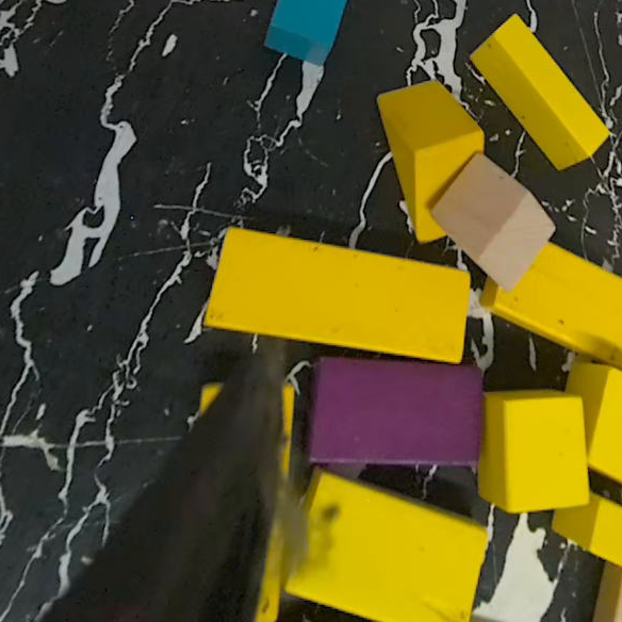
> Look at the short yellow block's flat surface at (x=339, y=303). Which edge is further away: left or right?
right
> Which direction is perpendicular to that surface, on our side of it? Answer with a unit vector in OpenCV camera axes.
(0.12, 0.03, -0.99)
